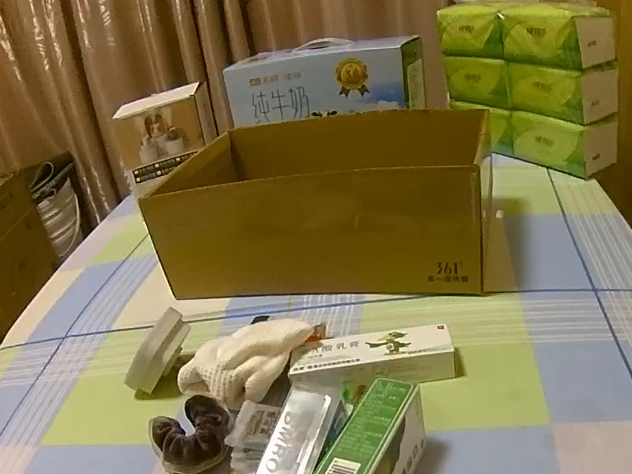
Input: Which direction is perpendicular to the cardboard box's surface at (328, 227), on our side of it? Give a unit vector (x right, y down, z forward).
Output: x=-0.28, y=0.49, z=-0.82
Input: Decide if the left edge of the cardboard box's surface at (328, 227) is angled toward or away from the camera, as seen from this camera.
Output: Away
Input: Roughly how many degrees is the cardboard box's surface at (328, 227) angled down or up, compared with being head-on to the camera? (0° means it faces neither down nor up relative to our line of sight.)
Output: Down by 30 deg
